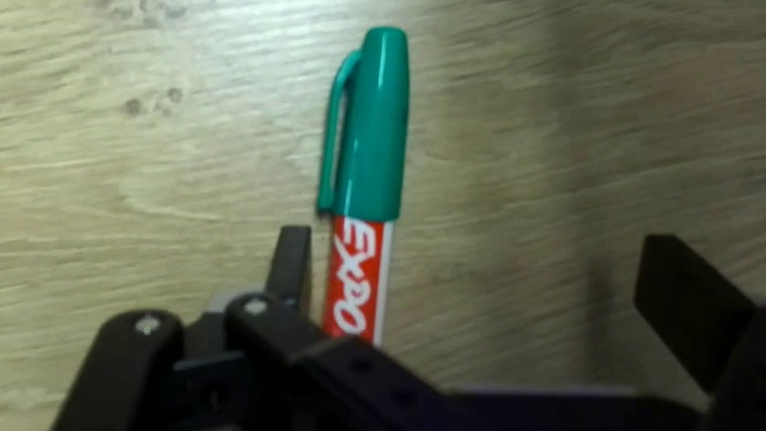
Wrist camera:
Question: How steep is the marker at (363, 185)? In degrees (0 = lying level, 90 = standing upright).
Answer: 1°

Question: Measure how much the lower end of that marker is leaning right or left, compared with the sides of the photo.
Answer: 3° left

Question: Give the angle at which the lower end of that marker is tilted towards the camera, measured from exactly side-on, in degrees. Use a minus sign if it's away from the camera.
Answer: -4

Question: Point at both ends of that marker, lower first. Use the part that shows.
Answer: (354, 342) and (371, 26)

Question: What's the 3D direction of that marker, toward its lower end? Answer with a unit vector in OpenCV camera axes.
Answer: x=-0.06, y=0.99, z=0.12

